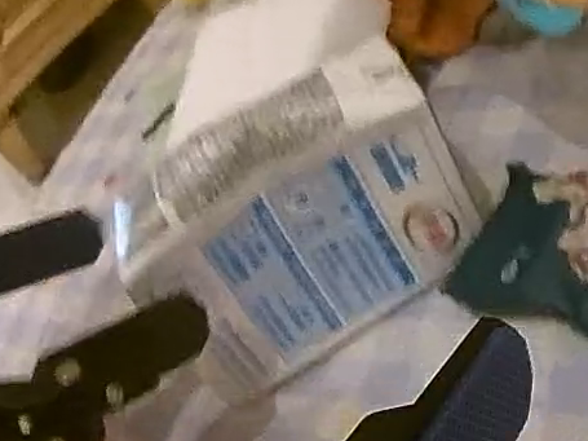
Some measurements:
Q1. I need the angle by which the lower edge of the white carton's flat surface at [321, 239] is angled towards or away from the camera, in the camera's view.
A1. away by 37°

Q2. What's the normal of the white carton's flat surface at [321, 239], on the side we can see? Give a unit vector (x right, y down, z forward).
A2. x=0.17, y=0.57, z=-0.81

